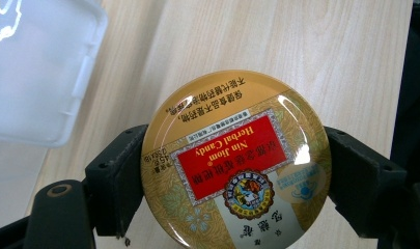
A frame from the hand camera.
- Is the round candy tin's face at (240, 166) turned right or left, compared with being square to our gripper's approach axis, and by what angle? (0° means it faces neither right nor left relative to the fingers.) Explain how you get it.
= Normal (right, down, forward): [0.01, -0.04, -1.00]
Fingers: [0.01, -0.32, 0.95]
Result: 1 degree right
